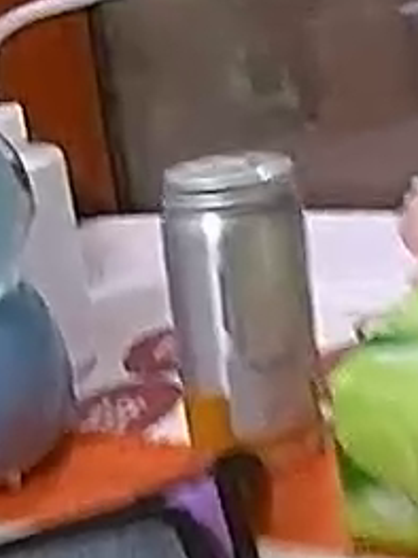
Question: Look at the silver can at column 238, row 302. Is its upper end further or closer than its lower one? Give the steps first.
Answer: Ends: upper column 217, row 155; lower column 261, row 449
Axis, lower to upper (right, down, forward): [-0.16, -0.97, -0.18]
Result: Closer

